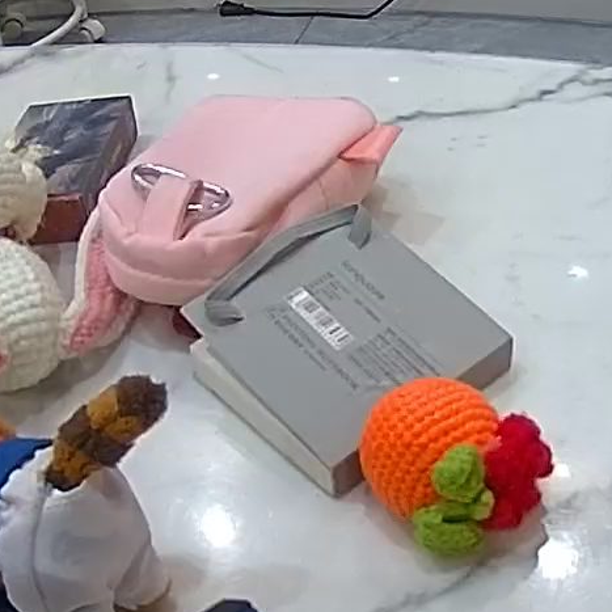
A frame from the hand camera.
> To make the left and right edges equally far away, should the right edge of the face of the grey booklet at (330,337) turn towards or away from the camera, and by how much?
Turn it towards the camera by 1°.
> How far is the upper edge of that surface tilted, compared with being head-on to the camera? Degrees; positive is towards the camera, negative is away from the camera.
-38
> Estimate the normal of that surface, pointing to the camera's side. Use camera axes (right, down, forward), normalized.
x=0.00, y=-0.64, z=-0.77
